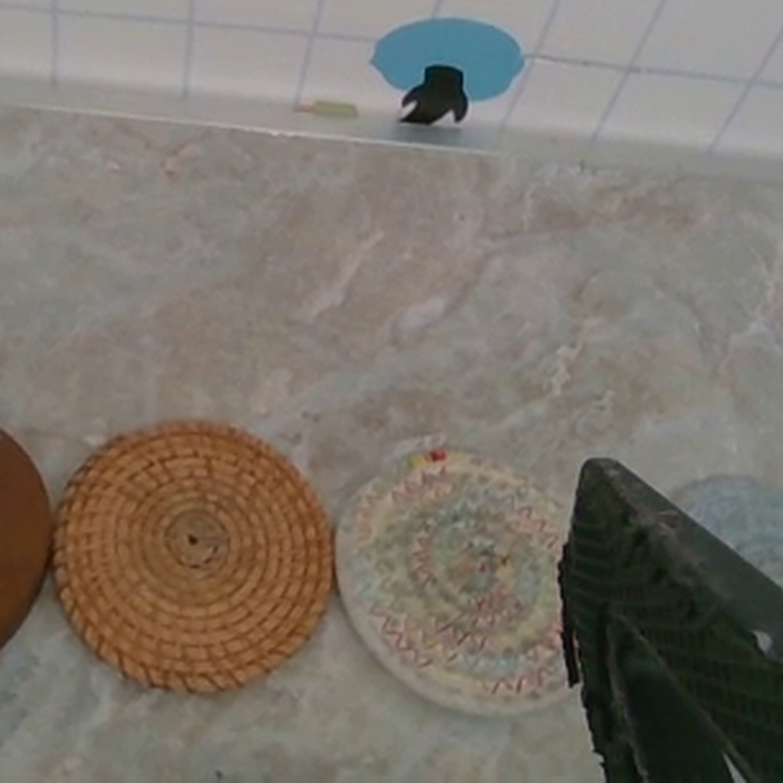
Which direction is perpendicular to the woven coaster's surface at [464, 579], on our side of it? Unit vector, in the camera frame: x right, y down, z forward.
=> x=0.22, y=-0.58, z=-0.79
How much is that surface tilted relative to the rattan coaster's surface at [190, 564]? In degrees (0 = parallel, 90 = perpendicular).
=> 1°
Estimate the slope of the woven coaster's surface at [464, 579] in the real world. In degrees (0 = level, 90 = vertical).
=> 1°
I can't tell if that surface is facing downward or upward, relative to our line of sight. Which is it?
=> Up
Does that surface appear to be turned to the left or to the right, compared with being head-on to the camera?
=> Right
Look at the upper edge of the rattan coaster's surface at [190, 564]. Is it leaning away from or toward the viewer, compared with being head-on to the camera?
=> Away
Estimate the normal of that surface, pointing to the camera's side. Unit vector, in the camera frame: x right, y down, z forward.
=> x=0.24, y=-0.57, z=-0.78
